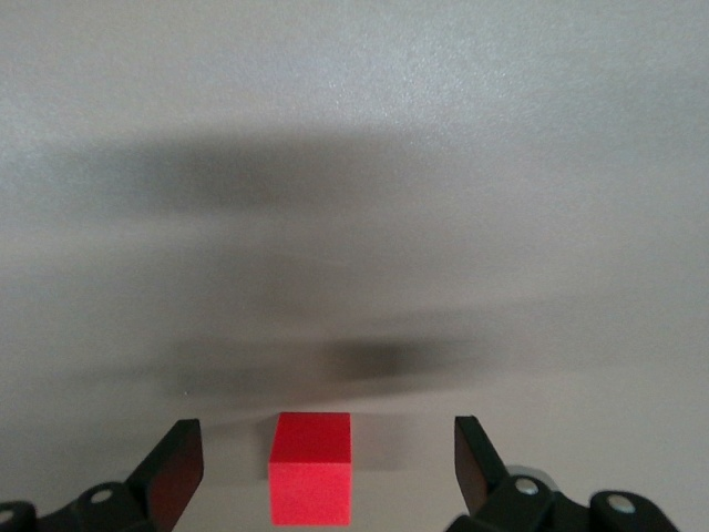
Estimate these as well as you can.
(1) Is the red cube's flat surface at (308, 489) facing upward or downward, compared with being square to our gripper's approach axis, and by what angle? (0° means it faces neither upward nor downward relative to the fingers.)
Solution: Down by 10°
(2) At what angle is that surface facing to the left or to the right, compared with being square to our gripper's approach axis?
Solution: Right by 1°
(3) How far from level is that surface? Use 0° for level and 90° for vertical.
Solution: 2°
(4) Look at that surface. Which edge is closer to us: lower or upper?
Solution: Upper
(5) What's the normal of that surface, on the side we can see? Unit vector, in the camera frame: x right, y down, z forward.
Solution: [0.02, 0.28, -0.96]
